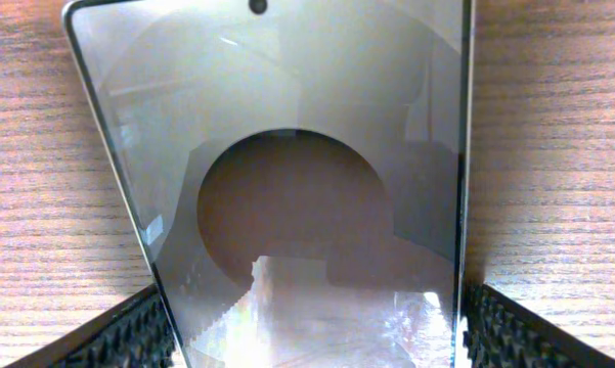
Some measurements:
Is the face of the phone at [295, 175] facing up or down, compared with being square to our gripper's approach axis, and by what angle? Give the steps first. Normal (right, down, forward): (-0.08, 0.35, -0.93)
Fingers: (0.06, -0.44, 0.90)
Result: 6° up
